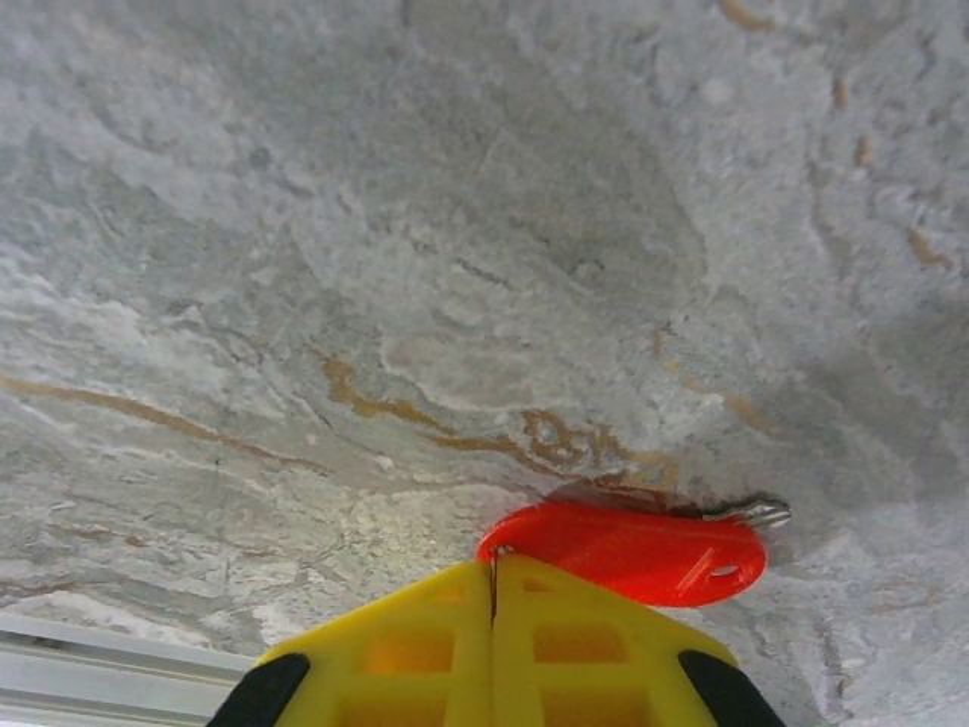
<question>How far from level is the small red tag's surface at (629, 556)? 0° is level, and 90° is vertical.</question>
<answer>7 degrees</answer>
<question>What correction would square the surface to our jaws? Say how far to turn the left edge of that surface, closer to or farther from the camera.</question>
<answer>turn it 1 degree farther from the camera</answer>
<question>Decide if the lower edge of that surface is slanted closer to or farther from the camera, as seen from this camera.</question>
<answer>farther</answer>
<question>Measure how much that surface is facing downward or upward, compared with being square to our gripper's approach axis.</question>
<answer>9 degrees down</answer>
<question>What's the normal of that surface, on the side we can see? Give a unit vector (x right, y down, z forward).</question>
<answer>x=0.02, y=0.56, z=-0.83</answer>
